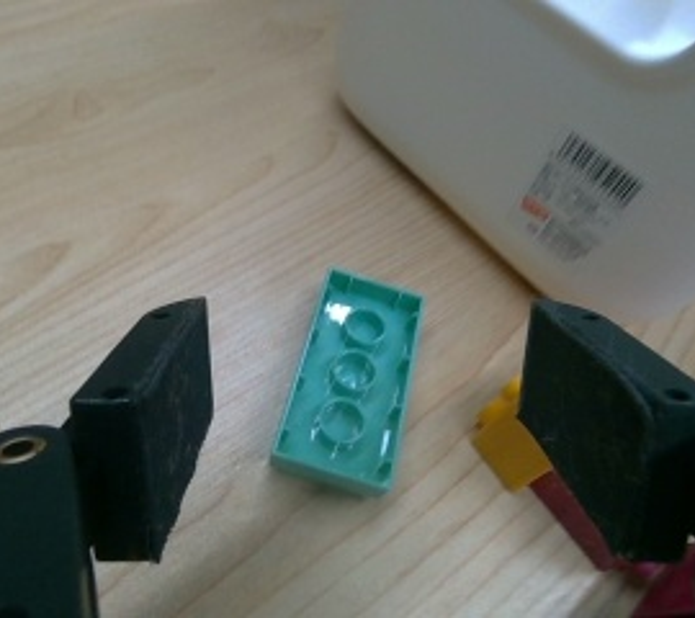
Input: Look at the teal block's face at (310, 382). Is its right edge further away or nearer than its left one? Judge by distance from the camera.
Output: Further away.
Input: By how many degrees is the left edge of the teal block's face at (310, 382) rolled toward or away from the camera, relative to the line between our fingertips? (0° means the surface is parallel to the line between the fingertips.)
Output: Toward by 10°.
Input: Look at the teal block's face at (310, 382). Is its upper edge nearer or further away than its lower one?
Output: Further away.
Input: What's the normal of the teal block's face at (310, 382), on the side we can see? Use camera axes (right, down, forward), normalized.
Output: x=0.22, y=-0.55, z=-0.81
